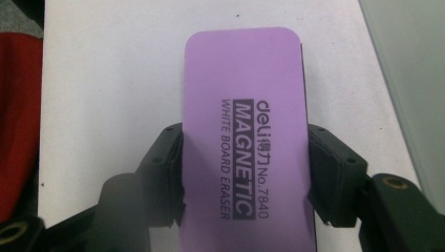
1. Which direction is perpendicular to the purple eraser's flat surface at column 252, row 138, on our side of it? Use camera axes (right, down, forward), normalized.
(-0.11, -0.07, -0.99)
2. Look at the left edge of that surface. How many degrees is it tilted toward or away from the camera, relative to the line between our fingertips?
7 deg away from the camera
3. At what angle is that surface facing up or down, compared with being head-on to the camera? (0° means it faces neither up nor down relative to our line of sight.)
1 deg up
